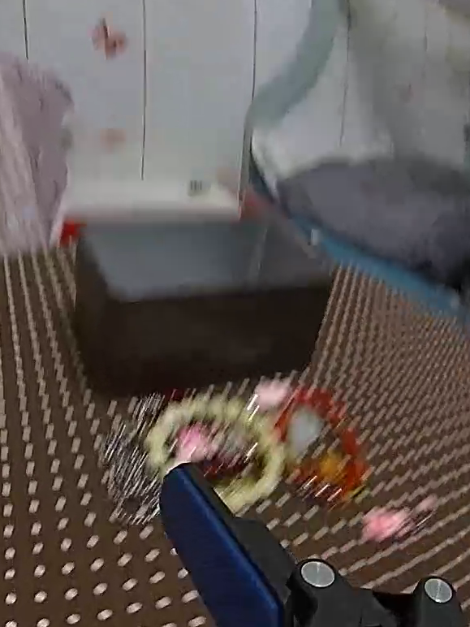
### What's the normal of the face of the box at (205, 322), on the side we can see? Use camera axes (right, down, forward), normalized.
[0.43, 0.52, -0.74]

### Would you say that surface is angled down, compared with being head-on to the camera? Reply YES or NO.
YES

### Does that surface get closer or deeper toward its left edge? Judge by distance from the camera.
Closer.

